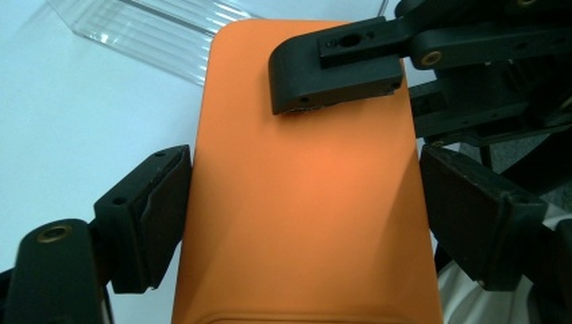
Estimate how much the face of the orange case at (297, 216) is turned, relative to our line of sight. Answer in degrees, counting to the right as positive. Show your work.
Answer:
Normal (right, down, forward): (0.02, -0.37, -0.93)
Result: 3
